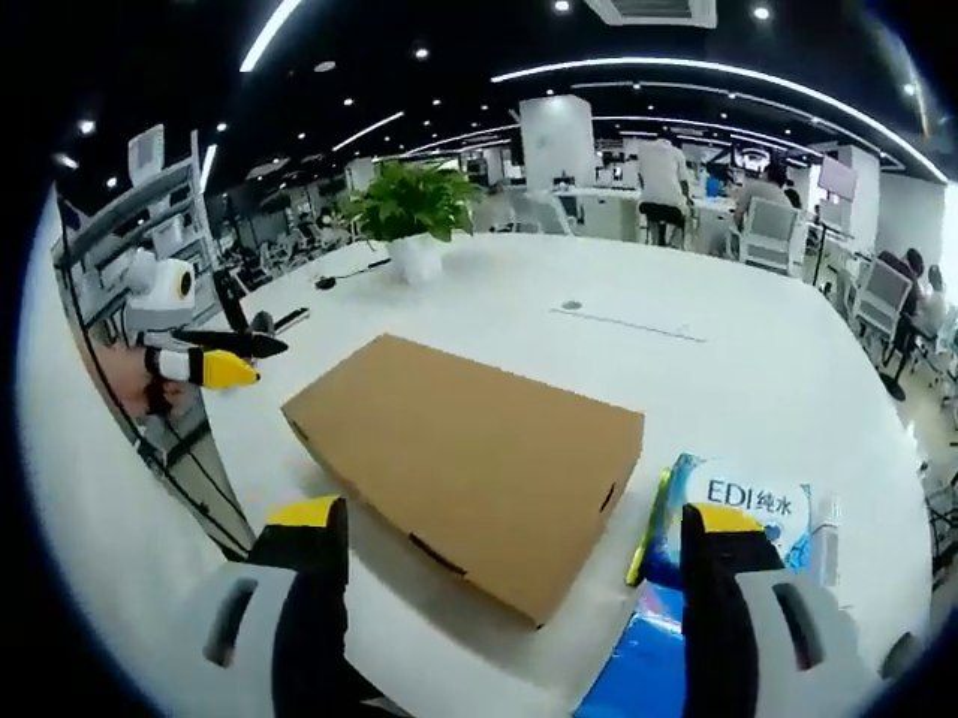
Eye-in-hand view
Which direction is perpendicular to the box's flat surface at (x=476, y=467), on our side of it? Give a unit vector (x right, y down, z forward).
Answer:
x=-0.16, y=-0.82, z=-0.55
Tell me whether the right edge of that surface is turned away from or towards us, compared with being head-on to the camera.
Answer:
Towards
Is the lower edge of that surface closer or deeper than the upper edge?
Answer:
Closer
